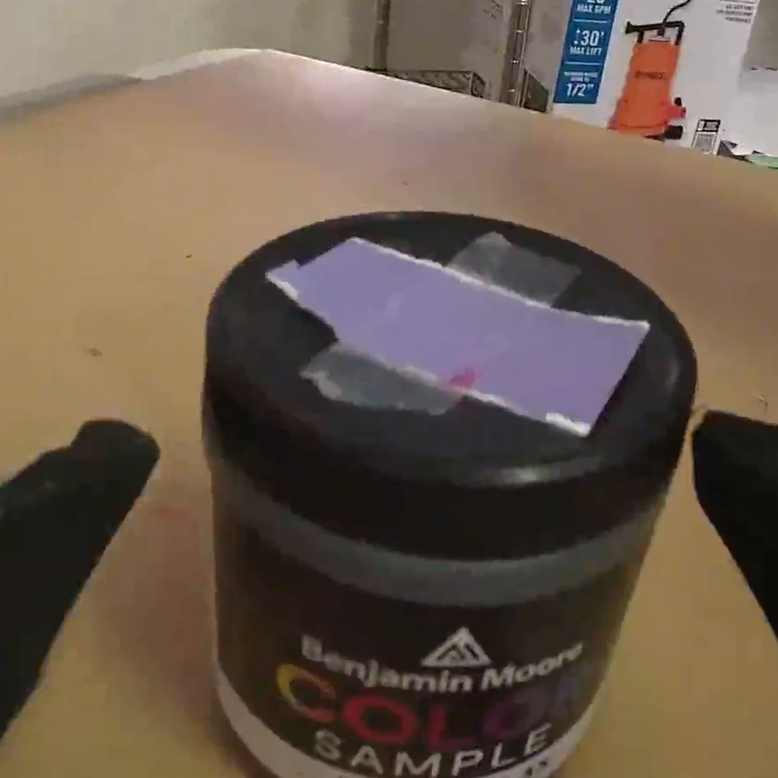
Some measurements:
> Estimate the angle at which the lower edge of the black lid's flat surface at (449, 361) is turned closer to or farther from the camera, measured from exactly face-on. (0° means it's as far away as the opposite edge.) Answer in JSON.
{"direction": "closer", "degrees": 54}
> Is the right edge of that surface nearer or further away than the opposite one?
Further away.
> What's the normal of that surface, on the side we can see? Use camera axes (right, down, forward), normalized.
(0.08, -0.78, -0.61)
